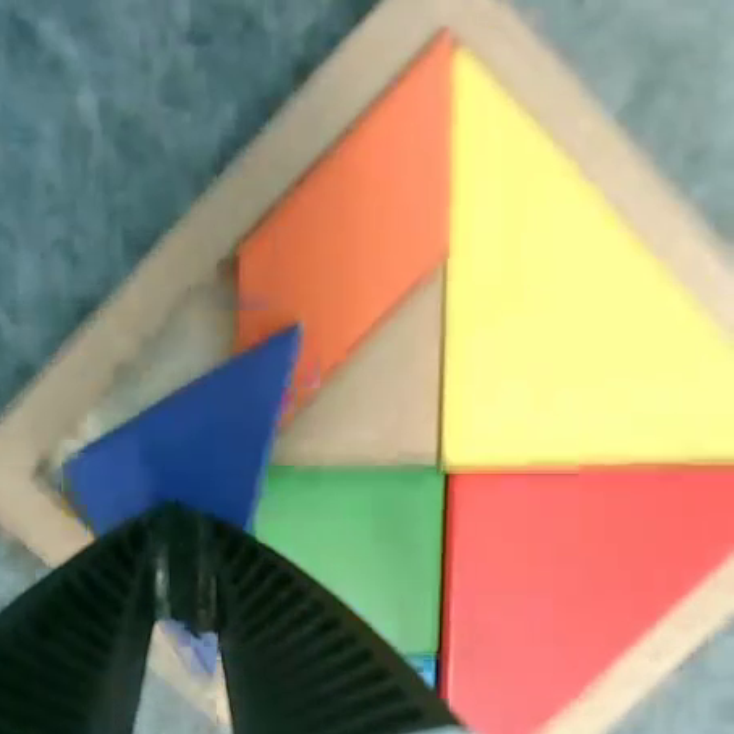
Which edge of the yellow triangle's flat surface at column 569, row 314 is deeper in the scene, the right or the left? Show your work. Normal (right, down, forward): [0.20, 0.11, -0.97]
Result: Right
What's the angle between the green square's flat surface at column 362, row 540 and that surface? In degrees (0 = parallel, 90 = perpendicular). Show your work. Normal (right, down, forward): [0.20, 0.12, -0.97]
Other normal: [0.20, 0.11, -0.97]
Result: 1 degree
